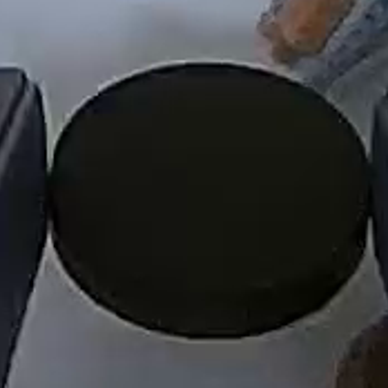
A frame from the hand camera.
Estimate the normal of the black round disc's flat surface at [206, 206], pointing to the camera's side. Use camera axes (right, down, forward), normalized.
x=-0.08, y=-0.59, z=-0.81
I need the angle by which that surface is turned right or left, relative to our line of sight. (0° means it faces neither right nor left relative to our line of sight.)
5° left
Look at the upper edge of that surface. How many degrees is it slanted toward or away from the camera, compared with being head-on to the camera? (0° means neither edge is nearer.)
36° away
